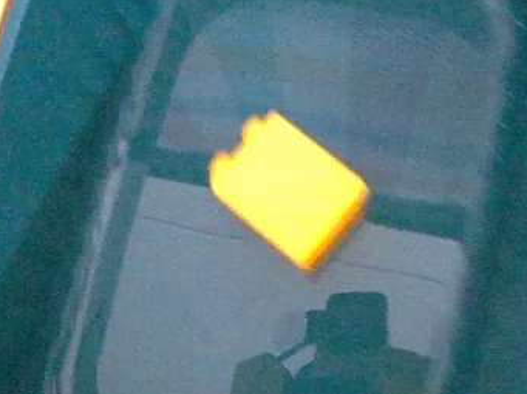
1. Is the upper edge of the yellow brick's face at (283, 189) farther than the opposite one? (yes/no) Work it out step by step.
Normal (right, down, forward): x=-0.13, y=-0.25, z=-0.96
Result: Yes
